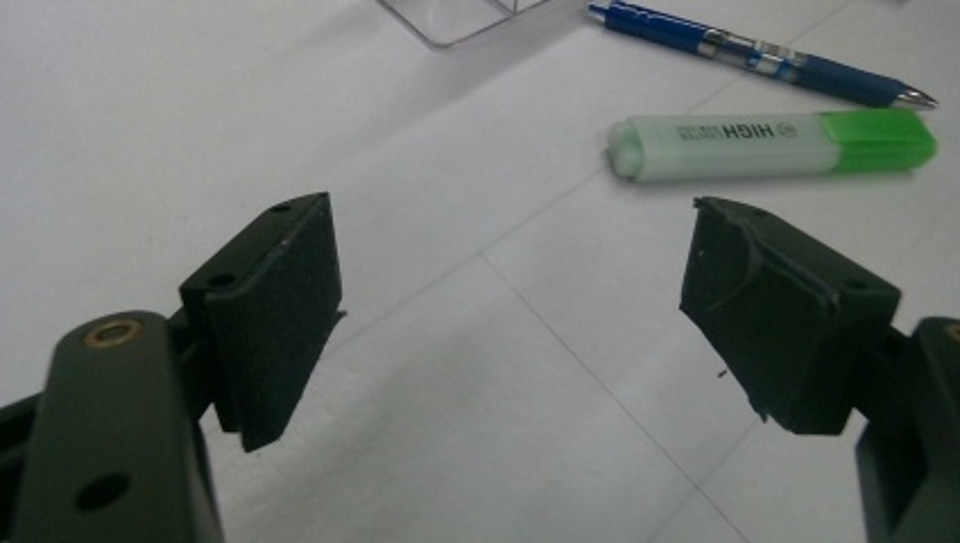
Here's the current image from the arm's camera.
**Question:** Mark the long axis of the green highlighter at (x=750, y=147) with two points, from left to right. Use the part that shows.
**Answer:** (x=607, y=150) and (x=938, y=142)

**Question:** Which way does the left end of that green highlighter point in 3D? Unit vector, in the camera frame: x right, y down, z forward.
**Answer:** (-0.99, 0.05, -0.09)

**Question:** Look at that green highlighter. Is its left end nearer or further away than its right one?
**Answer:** Nearer

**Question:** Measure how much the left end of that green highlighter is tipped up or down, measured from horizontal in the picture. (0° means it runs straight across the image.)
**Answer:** Down by 1°

